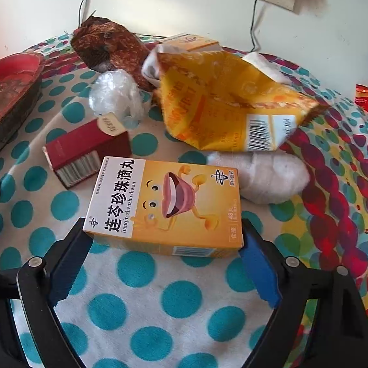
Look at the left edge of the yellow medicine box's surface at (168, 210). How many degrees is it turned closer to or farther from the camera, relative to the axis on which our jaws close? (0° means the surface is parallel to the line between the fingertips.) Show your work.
Normal (right, down, forward): x=0.09, y=-0.47, z=-0.88
Line between the fingertips: x=0.99, y=0.00, z=0.10
Result: 0 degrees

